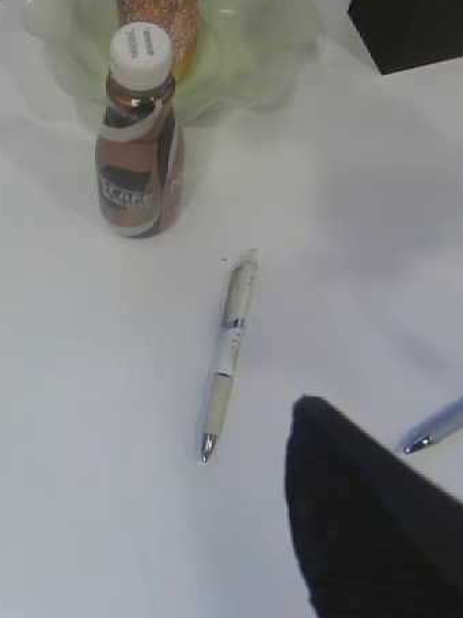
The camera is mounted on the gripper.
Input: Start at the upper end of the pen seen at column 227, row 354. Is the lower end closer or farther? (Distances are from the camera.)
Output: closer
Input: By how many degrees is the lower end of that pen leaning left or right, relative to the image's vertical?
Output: 10 degrees left
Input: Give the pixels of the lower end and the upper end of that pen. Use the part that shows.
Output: column 208, row 462 and column 247, row 249
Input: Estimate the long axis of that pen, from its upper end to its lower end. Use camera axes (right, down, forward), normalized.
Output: (-0.17, 0.90, -0.40)
